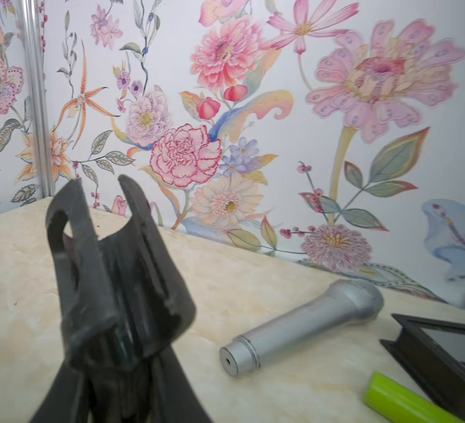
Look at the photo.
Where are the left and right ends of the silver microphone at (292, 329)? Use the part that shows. (222, 366) and (376, 286)
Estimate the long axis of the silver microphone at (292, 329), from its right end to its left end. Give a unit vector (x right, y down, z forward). x=-0.70, y=0.19, z=-0.69
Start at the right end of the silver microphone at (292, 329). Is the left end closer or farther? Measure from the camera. closer
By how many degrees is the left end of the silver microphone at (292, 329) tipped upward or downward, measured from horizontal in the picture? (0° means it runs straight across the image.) 27 deg downward
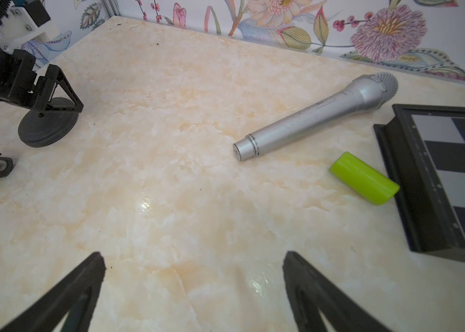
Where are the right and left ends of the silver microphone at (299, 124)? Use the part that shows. (396, 78) and (235, 154)
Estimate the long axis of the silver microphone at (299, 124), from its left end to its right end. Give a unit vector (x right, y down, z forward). x=0.89, y=-0.40, z=0.20
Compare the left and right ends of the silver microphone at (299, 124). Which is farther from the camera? the right end
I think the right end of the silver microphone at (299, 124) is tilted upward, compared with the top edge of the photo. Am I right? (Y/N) Y
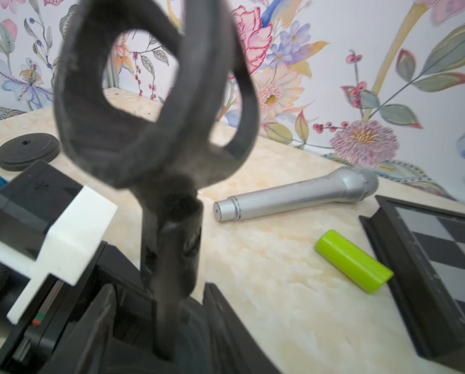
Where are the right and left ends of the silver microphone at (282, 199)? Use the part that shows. (377, 178) and (214, 214)
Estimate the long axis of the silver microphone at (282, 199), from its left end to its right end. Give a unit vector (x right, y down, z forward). x=0.89, y=-0.18, z=0.41
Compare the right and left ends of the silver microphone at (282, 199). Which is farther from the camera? the right end
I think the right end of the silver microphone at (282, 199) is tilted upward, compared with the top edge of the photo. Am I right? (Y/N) Y
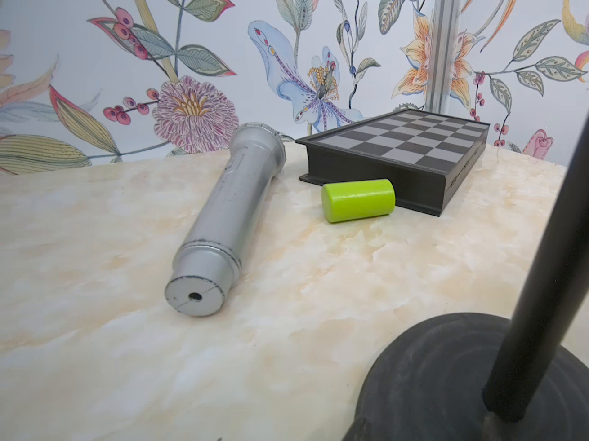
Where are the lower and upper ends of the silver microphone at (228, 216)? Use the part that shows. (187, 314) and (266, 124)
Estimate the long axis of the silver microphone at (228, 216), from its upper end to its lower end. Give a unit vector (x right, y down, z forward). x=-0.07, y=0.51, z=-0.85
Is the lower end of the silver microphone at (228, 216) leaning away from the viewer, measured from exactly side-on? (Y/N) N
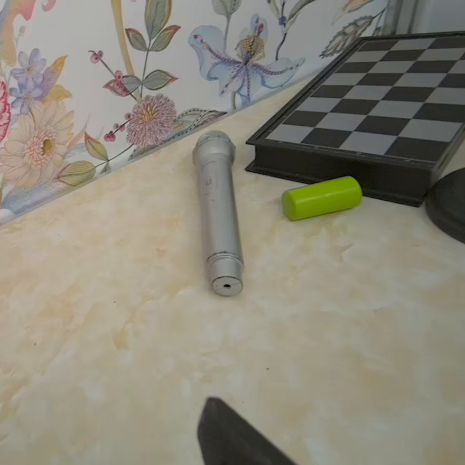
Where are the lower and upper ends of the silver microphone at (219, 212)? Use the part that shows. (227, 295) and (211, 131)
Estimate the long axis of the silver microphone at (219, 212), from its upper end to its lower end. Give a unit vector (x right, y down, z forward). x=0.08, y=0.70, z=-0.71
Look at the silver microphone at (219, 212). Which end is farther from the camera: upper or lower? the upper end
